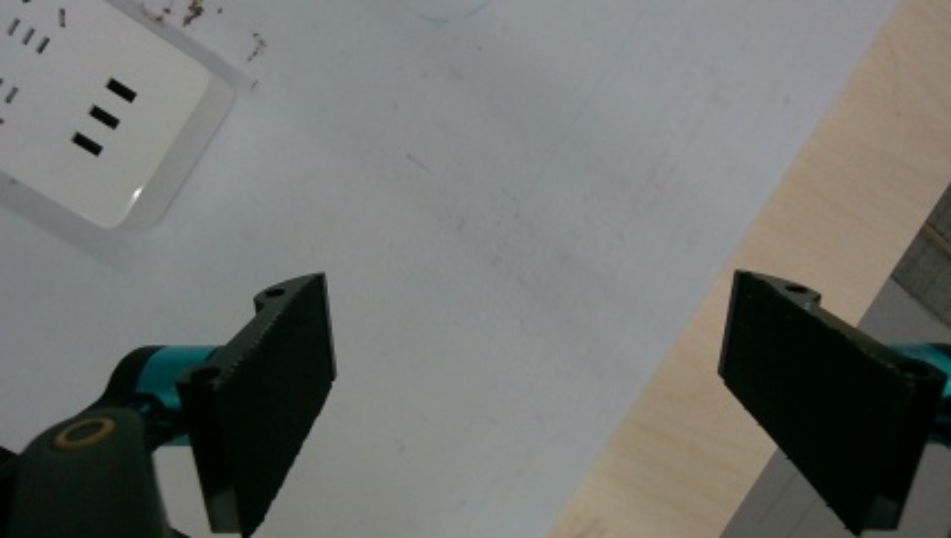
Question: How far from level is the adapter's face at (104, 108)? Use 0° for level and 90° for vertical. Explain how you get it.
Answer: Normal (right, down, forward): x=0.12, y=0.09, z=-0.99
Up: x=0.12, y=0.10, z=-0.99
Result: 1 degree.

